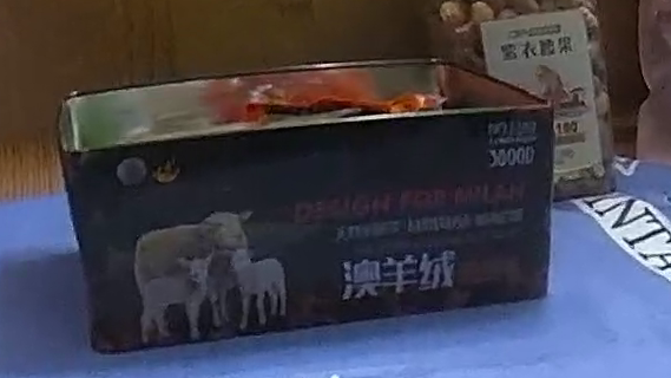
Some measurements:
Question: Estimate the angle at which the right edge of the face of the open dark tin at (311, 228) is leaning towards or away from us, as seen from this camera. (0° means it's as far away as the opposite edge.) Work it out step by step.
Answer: Normal (right, down, forward): (0.29, 0.27, -0.92)
Result: 16° away from us

